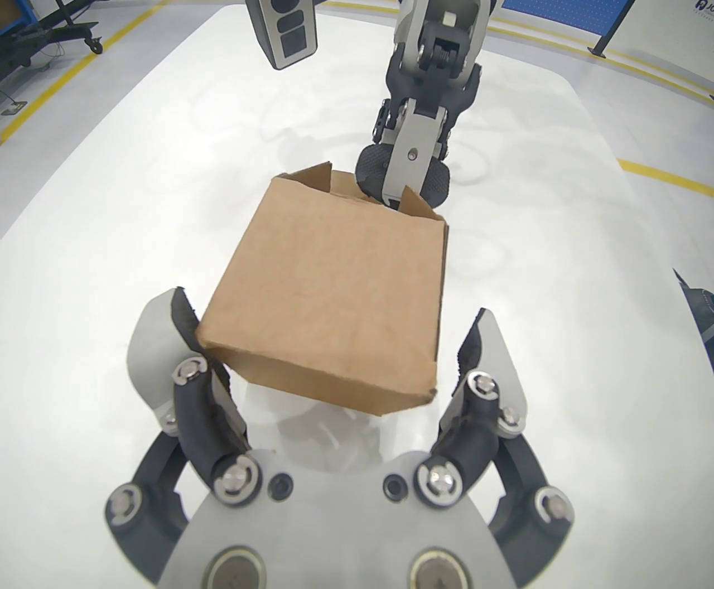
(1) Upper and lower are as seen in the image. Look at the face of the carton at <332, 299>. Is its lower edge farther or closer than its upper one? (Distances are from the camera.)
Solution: closer
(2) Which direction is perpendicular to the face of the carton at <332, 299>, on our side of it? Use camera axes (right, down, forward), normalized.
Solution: x=0.15, y=-0.47, z=-0.87
